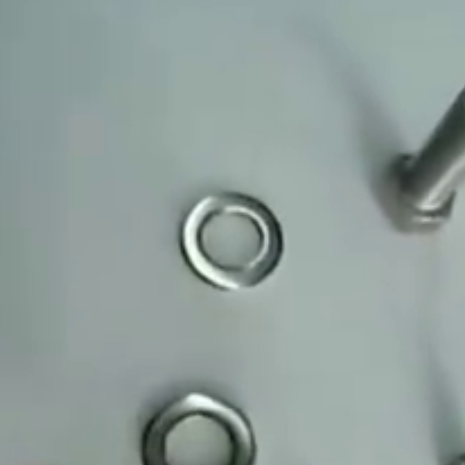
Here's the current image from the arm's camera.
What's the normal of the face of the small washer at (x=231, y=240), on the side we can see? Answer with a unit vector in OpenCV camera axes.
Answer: x=0.11, y=-0.42, z=-0.90
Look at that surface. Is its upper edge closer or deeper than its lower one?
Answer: Deeper.
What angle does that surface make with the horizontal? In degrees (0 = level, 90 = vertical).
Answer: 1 degree.
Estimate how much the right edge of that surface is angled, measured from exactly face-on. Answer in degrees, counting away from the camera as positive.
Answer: 7
